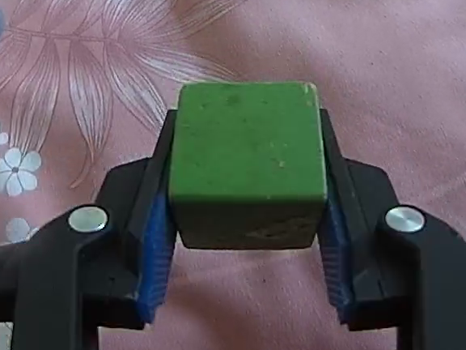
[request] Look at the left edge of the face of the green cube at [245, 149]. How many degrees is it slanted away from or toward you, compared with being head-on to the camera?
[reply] Away from me by 1 degree.
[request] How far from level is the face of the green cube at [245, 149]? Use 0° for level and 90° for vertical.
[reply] 12 degrees.
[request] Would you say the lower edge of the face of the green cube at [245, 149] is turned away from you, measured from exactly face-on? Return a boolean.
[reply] False
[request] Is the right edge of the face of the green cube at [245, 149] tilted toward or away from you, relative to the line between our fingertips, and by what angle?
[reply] Toward me by 1 degree.
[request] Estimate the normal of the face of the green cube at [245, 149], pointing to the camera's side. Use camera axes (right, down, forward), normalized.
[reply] (-0.04, -0.46, -0.89)
